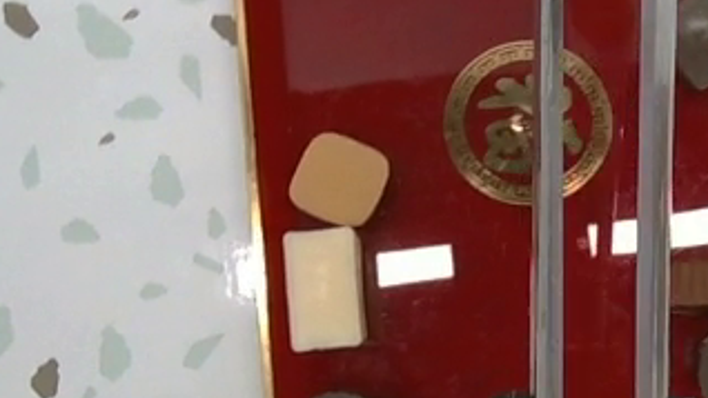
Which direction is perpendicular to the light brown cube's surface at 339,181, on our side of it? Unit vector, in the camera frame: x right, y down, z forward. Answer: [-0.21, -0.17, -0.96]
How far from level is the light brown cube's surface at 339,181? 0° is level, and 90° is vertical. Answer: 2 deg
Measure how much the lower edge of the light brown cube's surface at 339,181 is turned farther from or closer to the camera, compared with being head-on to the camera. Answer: closer by 11 deg
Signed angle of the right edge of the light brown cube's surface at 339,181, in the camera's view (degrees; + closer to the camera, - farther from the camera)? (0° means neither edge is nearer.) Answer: 13
